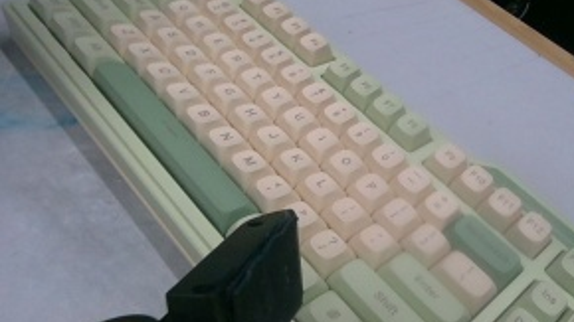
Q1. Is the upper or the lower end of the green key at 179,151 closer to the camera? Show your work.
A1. Ends: upper 103,64; lower 242,224
Axis, lower to upper (right, down, forward): (-0.57, -0.59, 0.57)
Result: The lower end.

